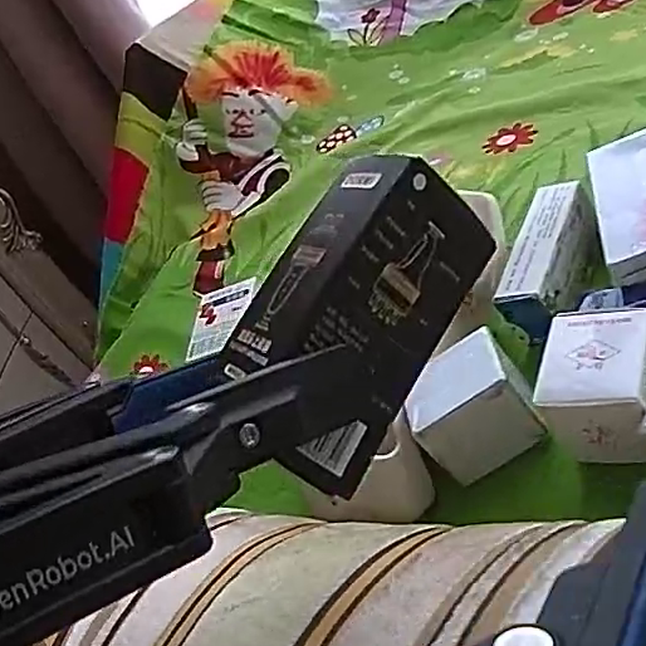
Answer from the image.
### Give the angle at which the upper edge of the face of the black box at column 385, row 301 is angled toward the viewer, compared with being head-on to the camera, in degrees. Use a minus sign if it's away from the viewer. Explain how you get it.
Normal (right, down, forward): (0.38, 0.10, -0.92)
Result: 5

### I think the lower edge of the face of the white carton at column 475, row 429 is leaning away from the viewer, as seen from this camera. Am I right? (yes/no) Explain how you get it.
Normal (right, down, forward): (0.06, 0.54, -0.84)
Result: Yes.

